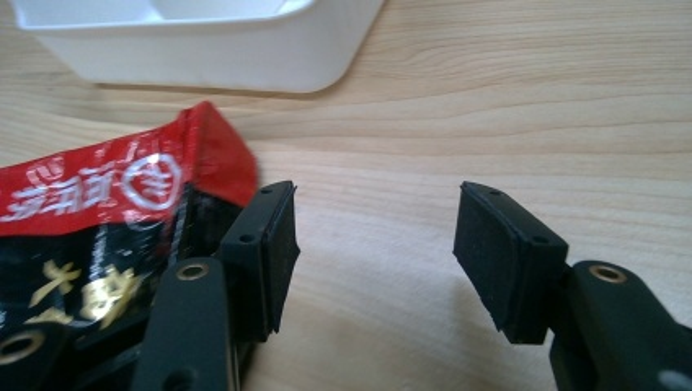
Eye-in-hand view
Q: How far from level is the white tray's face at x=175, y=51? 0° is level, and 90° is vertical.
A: 82°
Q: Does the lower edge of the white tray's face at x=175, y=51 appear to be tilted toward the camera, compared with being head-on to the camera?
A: No
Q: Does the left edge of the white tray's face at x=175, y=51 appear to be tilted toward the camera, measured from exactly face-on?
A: No
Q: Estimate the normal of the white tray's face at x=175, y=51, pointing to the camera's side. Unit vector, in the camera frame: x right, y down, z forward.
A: [-0.33, 0.88, -0.35]
